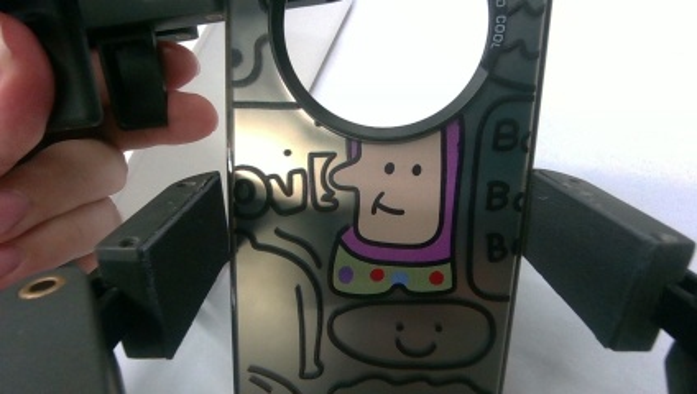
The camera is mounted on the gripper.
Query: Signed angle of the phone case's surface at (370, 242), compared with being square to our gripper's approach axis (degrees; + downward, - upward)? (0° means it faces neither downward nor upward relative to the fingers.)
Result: -15
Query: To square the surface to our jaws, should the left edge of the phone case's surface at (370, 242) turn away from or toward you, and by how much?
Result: Turn it toward me by 2 degrees.
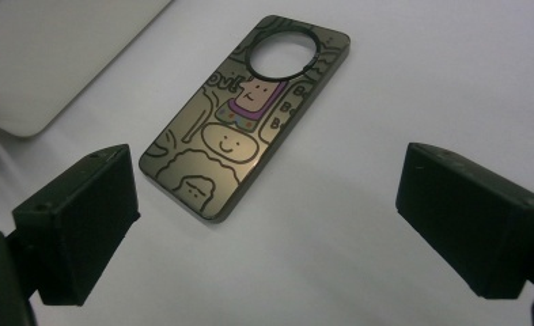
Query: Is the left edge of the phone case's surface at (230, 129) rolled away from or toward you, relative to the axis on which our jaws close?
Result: Away.
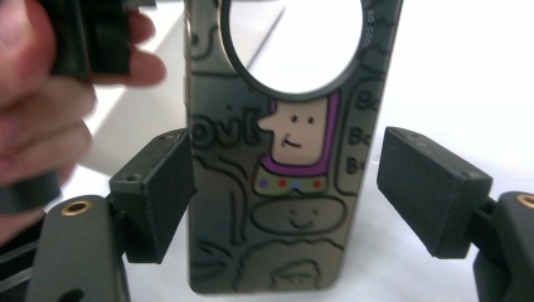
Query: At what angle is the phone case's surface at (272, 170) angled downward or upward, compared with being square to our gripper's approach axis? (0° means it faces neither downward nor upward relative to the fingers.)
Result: Down by 1 degree.
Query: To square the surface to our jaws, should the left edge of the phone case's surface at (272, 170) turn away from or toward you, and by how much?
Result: Turn it away from me by 4 degrees.
